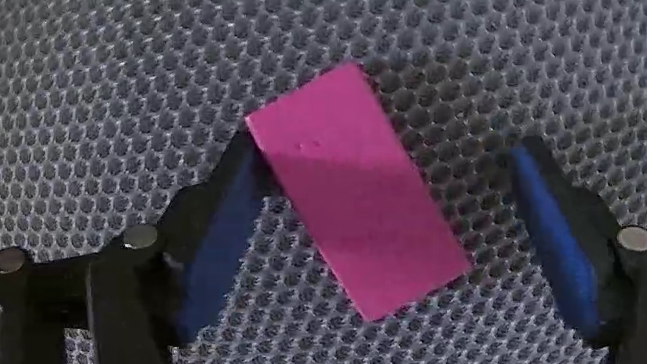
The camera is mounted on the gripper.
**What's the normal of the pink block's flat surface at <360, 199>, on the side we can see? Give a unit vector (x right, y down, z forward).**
x=-0.09, y=0.19, z=-0.98

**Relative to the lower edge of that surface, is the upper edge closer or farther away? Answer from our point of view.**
Closer.

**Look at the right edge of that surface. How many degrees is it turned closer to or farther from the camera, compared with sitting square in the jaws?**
2 degrees farther from the camera.

